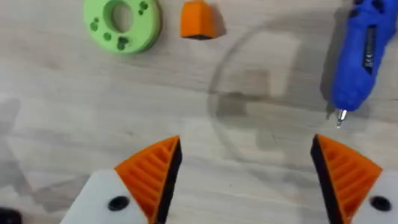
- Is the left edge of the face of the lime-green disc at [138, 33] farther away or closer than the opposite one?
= Farther away
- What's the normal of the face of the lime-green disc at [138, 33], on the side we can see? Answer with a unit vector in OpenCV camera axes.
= [-0.23, 0.21, -0.95]
